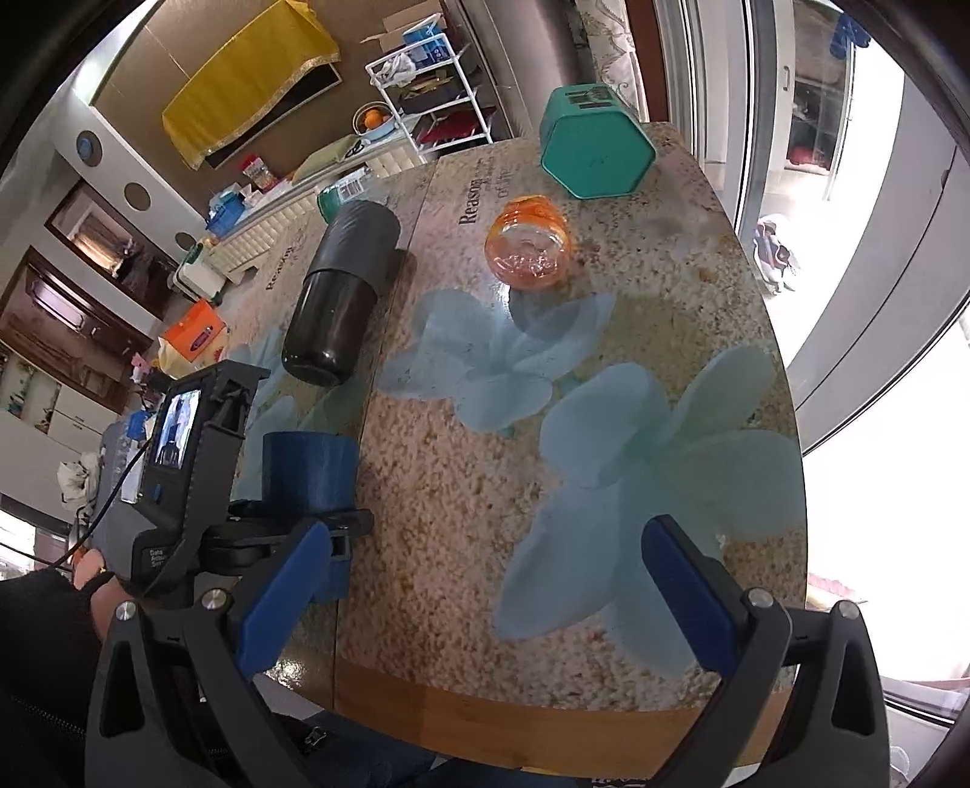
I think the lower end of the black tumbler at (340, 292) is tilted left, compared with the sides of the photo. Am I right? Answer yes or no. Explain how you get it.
Ends: lower (314, 384); upper (374, 202)
Result: yes
